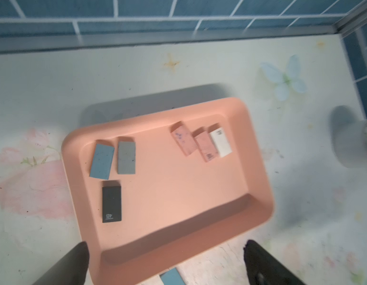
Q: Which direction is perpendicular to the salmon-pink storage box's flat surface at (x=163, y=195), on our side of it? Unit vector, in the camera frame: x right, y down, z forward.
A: [0.34, -0.17, -0.92]
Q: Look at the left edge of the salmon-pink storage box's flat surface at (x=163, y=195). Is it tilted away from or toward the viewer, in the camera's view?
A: Toward.
